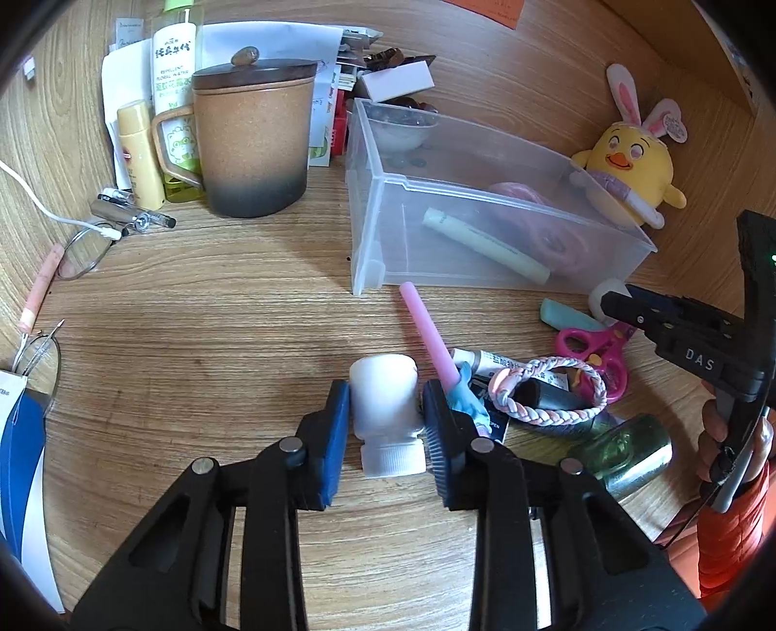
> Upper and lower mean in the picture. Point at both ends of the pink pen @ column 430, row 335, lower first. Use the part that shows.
column 455, row 389 and column 404, row 283
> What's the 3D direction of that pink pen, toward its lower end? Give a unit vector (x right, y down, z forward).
(0.30, 0.74, -0.60)
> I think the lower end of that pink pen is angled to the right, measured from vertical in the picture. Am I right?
Yes
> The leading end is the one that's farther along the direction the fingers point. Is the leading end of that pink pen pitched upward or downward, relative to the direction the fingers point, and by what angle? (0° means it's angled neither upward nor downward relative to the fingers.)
Up by 35°
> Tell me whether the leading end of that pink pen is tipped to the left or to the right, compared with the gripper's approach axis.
Left
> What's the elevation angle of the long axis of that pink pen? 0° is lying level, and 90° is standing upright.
5°
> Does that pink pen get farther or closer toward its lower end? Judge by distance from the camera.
Closer
